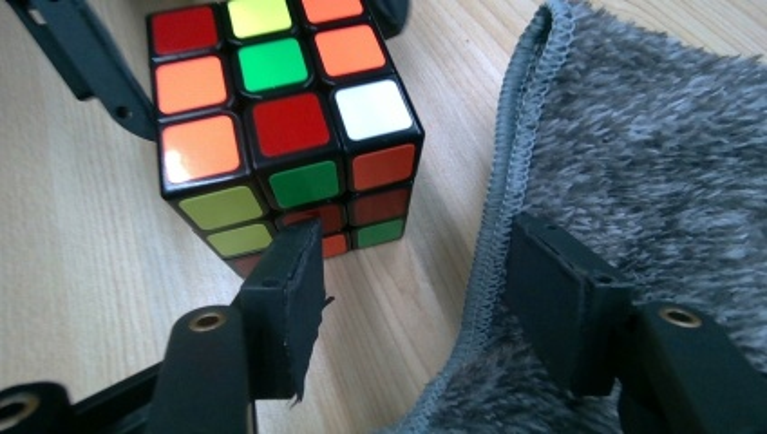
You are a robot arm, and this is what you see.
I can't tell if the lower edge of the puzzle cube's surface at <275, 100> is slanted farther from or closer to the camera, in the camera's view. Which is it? closer to the camera
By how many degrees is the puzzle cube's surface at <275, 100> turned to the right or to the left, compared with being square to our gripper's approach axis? to the left by 1°
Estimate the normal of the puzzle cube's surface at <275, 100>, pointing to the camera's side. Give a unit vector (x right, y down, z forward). (0.00, -0.44, -0.90)
